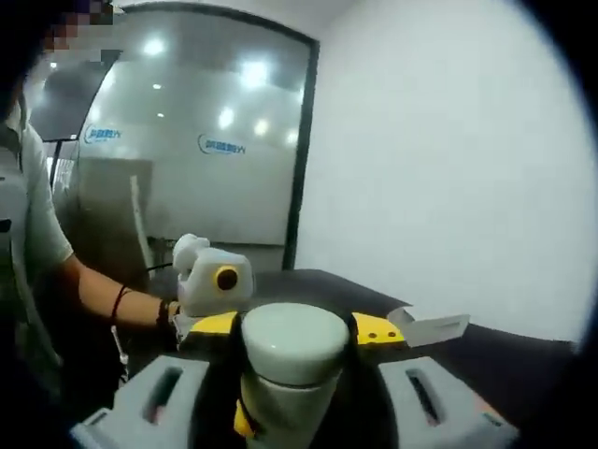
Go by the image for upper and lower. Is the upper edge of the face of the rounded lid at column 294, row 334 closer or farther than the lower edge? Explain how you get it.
Normal (right, down, forward): [0.04, -0.99, -0.13]
Result: Farther
